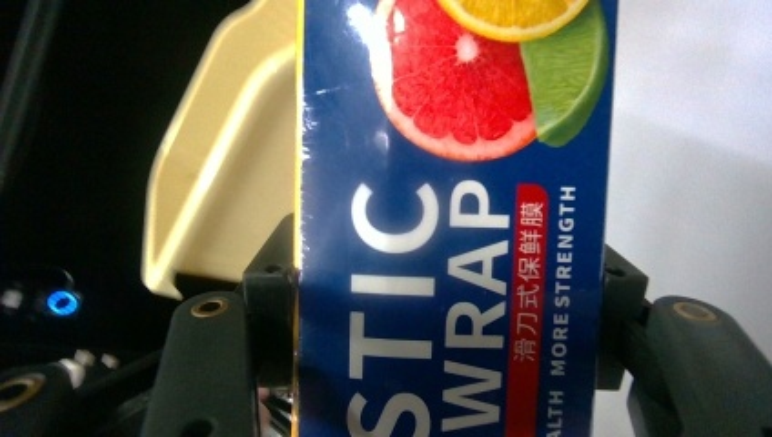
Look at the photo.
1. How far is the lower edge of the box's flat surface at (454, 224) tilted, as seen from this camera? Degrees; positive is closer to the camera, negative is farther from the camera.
-4
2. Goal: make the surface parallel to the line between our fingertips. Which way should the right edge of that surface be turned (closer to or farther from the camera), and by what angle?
turn it 4 degrees farther from the camera
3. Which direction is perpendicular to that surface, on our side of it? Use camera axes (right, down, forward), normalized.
x=-0.07, y=0.06, z=-1.00
